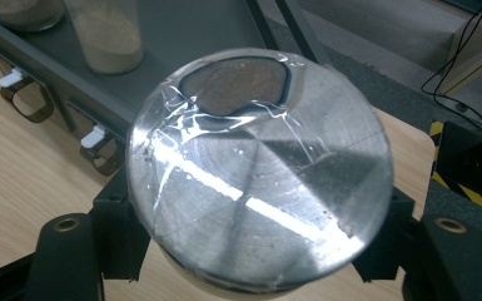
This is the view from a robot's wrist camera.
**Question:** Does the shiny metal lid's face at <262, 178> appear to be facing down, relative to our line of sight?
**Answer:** no

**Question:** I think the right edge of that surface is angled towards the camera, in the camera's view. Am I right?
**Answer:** no

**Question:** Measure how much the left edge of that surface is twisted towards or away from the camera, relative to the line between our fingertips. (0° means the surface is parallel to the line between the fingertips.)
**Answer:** 2° towards the camera

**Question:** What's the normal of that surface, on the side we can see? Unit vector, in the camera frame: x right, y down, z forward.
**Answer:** (0.12, -0.41, -0.91)

